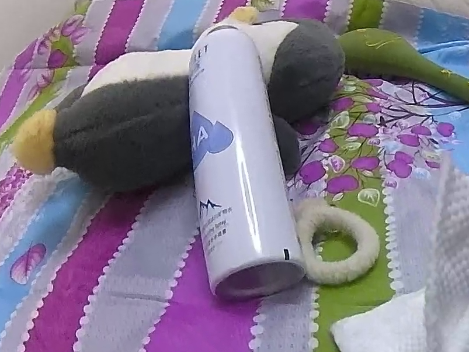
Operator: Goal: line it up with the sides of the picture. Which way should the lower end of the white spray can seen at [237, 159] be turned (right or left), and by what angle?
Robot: turn it 8° left
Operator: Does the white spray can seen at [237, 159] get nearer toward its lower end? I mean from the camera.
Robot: yes
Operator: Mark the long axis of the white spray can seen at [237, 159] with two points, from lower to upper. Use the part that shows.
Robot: [262, 295] and [225, 23]
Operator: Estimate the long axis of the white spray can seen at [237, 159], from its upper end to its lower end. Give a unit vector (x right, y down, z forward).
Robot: x=0.14, y=0.81, z=-0.57
